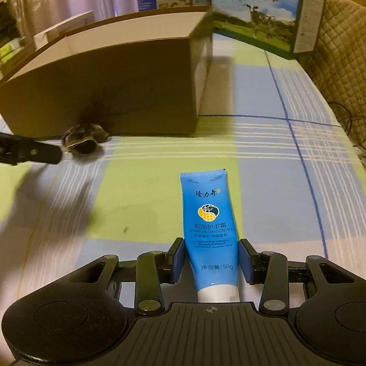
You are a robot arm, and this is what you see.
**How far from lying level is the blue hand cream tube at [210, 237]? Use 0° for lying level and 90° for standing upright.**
4°

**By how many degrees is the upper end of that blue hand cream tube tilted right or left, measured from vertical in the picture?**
7° left

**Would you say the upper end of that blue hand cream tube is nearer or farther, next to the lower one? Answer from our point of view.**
farther

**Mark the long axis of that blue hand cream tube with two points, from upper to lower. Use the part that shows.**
[202, 170] and [219, 303]

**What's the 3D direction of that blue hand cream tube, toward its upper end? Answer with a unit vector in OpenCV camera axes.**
x=-0.03, y=-0.77, z=0.64

